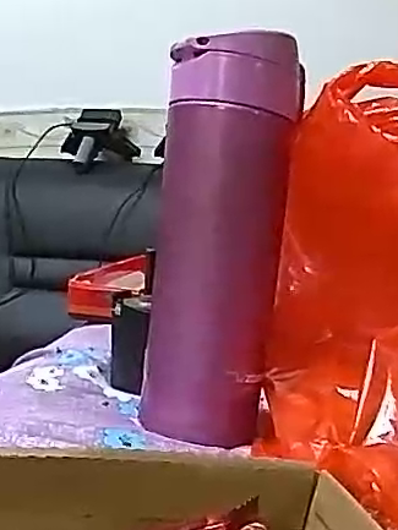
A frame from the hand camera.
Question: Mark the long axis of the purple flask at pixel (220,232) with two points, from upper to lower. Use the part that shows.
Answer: (236,25) and (194,442)

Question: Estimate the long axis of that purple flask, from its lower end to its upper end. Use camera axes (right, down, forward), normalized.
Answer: [0.13, -0.99, -0.01]

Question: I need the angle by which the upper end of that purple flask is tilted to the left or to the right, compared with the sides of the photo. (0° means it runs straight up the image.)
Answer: right by 6°

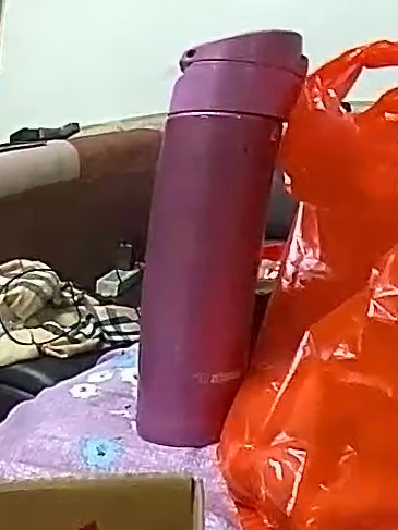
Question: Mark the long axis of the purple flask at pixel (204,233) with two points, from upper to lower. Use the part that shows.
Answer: (248,26) and (185,446)

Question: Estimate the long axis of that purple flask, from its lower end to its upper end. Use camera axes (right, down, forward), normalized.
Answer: [0.08, -0.99, -0.09]

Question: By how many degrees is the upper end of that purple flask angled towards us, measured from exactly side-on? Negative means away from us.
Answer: 3

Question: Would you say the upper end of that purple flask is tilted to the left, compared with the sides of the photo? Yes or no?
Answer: no

